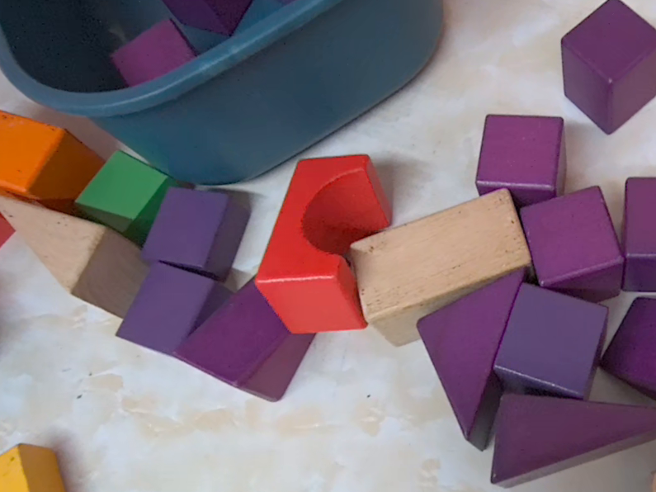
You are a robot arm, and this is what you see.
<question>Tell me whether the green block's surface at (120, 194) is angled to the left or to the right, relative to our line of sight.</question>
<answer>to the left</answer>
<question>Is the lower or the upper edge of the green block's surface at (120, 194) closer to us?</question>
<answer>the lower edge</answer>
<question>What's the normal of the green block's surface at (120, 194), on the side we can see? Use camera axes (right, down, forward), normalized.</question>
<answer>x=-0.38, y=-0.46, z=-0.80</answer>
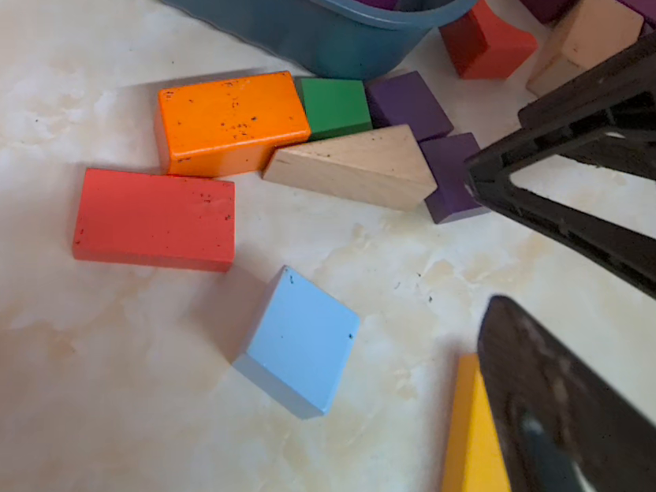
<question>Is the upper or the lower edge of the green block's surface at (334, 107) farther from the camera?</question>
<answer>the upper edge</answer>
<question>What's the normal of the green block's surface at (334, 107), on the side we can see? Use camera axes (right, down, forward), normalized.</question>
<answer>x=0.31, y=-0.25, z=-0.92</answer>
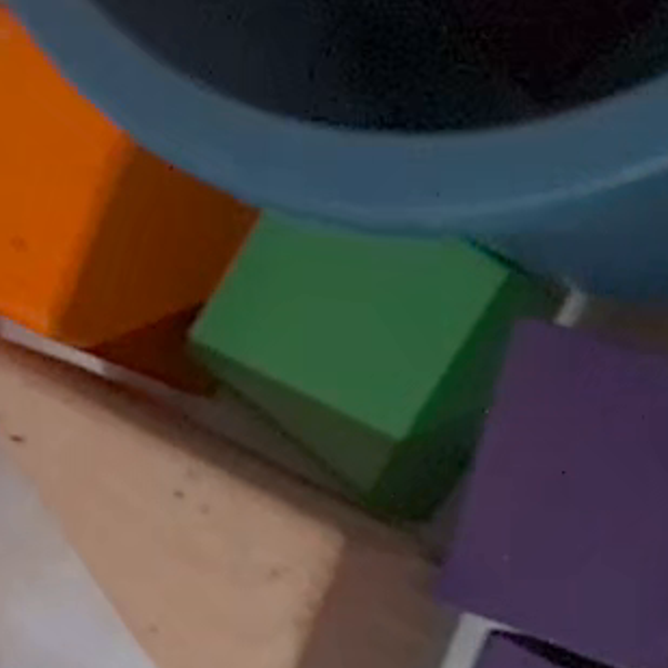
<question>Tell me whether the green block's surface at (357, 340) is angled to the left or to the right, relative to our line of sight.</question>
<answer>to the left</answer>
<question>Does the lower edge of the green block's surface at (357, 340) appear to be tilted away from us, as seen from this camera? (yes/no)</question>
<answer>no</answer>
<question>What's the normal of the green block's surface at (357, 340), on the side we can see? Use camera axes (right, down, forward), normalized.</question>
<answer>x=-0.51, y=-0.24, z=-0.83</answer>
